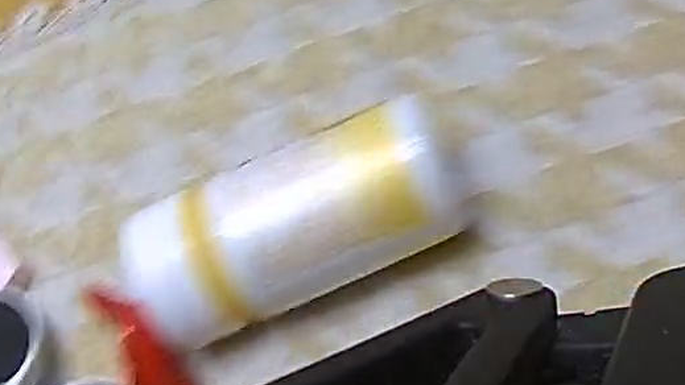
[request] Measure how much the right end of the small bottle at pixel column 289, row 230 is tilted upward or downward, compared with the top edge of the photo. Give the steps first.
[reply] Ends: right column 449, row 156; left column 133, row 304
Result: Up by 25 deg.
